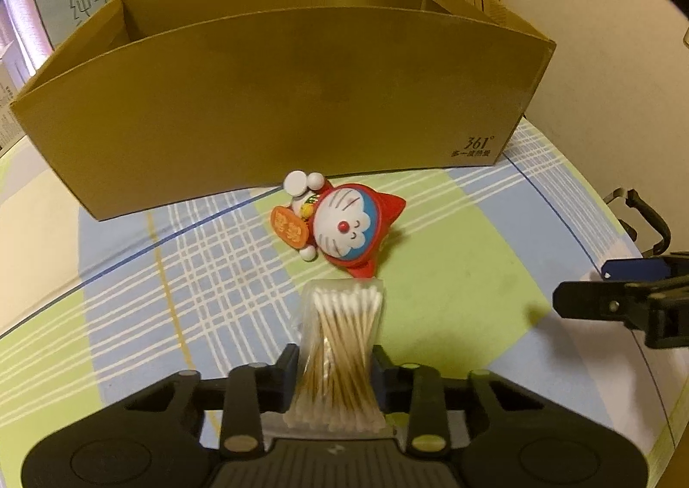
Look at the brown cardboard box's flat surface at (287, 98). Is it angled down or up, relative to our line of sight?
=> down
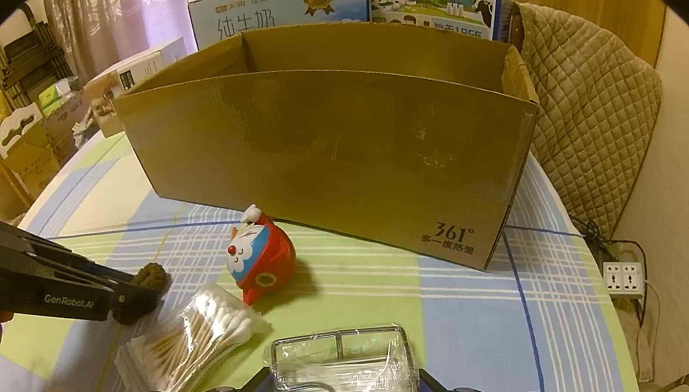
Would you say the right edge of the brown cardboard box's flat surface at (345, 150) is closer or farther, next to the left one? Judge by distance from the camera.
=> closer
